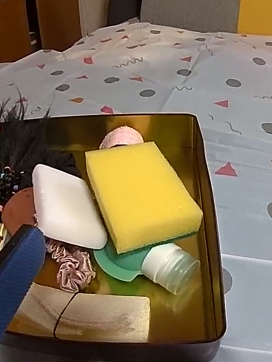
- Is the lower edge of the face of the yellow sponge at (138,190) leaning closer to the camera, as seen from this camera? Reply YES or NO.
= YES
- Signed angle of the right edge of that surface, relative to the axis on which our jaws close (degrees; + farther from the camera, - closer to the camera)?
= 5
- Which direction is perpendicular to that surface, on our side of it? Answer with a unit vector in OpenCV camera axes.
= (0.02, -0.71, -0.70)
